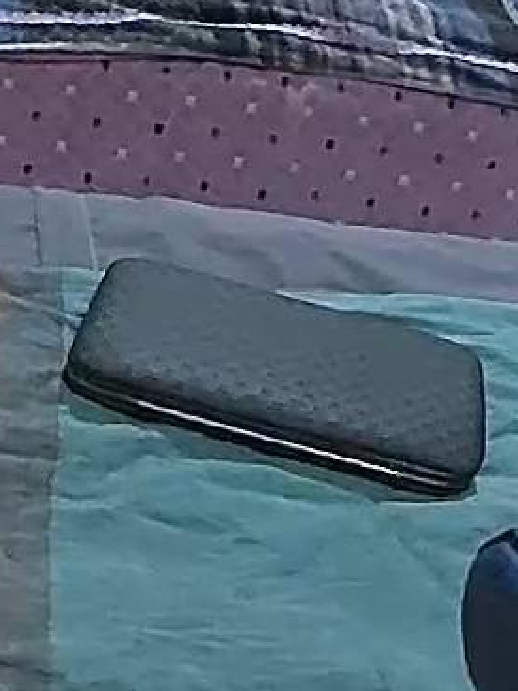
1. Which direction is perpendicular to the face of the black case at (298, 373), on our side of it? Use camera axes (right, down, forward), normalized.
[0.23, -0.76, -0.61]
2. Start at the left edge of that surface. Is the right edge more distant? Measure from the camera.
Yep
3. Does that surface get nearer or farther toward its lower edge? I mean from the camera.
Nearer
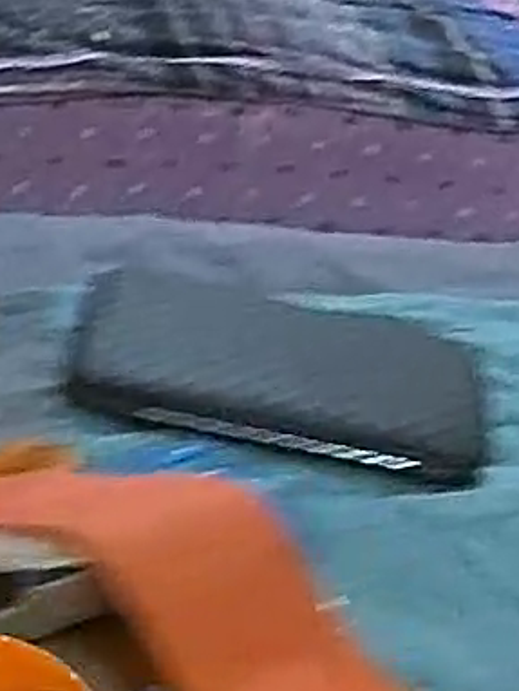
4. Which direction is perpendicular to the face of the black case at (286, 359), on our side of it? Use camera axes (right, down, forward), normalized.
[0.20, -0.81, -0.55]
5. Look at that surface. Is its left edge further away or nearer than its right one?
Nearer
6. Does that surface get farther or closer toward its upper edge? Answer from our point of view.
Farther
